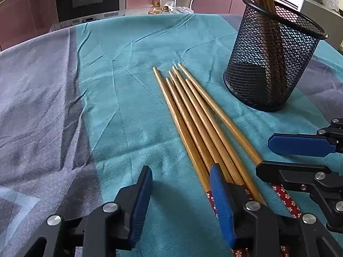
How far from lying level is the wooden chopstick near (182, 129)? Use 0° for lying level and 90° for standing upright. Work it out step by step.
Ends: lower (210, 190); upper (153, 67)
Axis, upper to lower (right, down, forward): [0.32, 0.76, -0.57]
Up: [0.09, -0.60, -0.79]
Result: 1°
